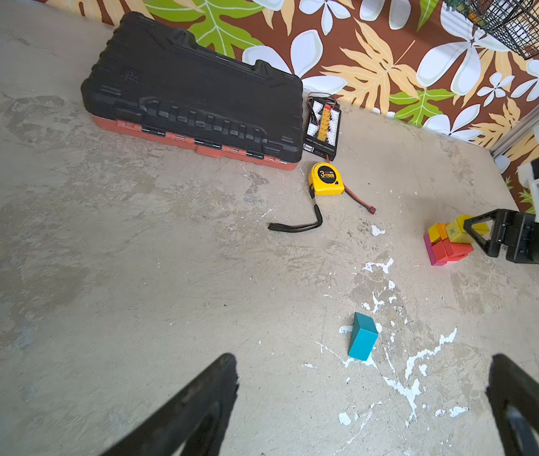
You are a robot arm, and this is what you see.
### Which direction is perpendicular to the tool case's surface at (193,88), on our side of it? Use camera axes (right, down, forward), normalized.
x=0.16, y=-0.47, z=-0.86

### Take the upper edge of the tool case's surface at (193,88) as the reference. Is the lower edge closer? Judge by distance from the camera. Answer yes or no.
Yes.

